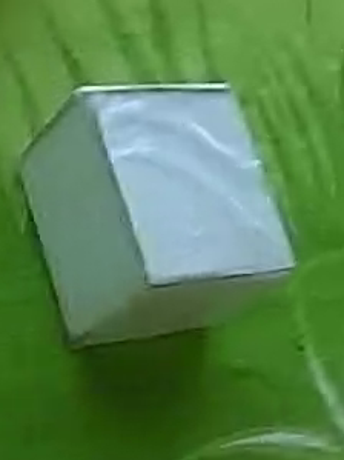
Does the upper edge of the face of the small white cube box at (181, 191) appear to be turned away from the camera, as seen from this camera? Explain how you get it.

Normal (right, down, forward): (0.55, -0.41, -0.73)
Result: Yes.

